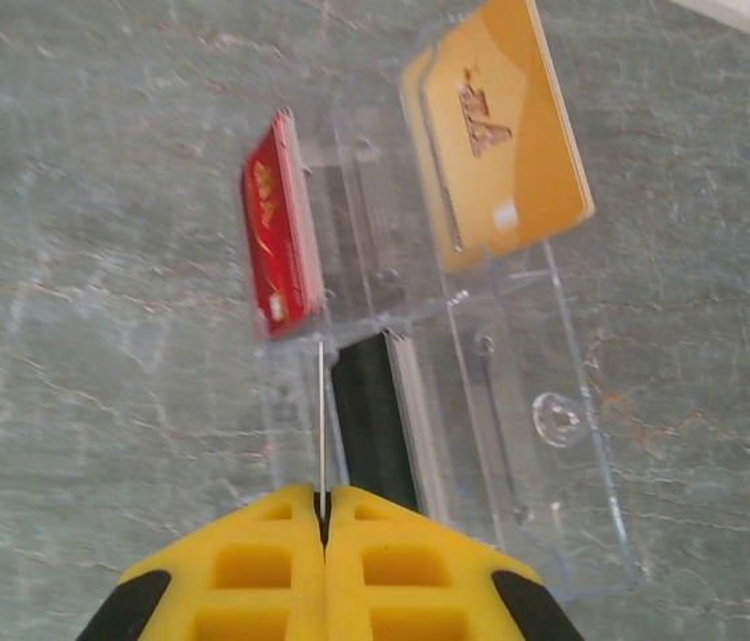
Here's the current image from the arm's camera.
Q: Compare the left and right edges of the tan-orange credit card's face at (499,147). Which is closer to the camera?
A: right
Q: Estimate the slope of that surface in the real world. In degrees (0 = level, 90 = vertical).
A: 58 degrees
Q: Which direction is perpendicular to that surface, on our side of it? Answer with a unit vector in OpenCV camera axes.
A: x=-0.71, y=0.04, z=-0.71
